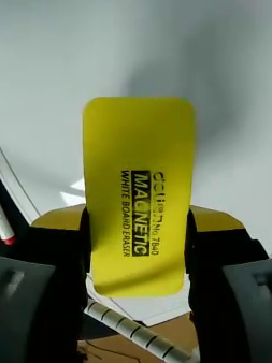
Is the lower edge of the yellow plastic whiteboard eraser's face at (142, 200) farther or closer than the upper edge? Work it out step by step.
Normal (right, down, forward): x=0.02, y=0.26, z=-0.97
Result: farther
